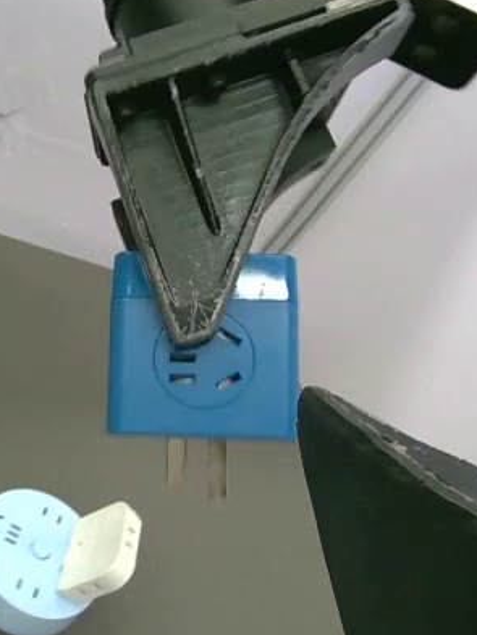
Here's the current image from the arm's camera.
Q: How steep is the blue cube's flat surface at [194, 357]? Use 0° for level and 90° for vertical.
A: 52 deg
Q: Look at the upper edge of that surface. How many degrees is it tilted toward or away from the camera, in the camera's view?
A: away by 6 deg
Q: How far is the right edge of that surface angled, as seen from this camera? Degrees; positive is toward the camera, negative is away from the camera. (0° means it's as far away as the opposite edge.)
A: -7
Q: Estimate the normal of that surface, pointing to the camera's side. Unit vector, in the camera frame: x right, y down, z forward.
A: (0.19, -0.16, -0.97)
